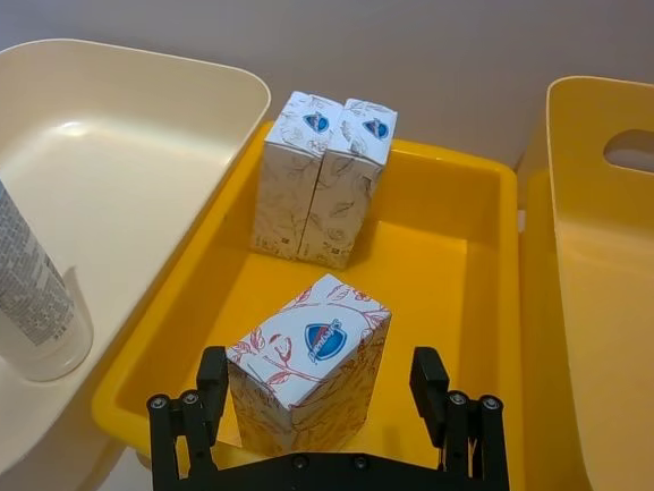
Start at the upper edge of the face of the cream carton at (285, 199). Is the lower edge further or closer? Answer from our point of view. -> Further
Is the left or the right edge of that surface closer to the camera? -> Right
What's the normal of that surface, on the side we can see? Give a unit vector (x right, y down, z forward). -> (-0.20, 0.71, -0.67)
